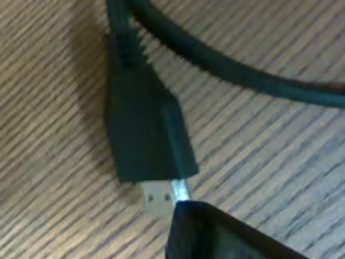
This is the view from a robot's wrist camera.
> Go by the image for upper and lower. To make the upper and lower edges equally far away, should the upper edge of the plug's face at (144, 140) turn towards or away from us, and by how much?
Turn it away from us by 4 degrees
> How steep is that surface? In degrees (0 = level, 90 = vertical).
39 degrees
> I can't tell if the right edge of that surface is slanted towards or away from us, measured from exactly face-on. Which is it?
Towards
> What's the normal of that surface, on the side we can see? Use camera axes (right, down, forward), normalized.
(-0.44, 0.04, -0.90)
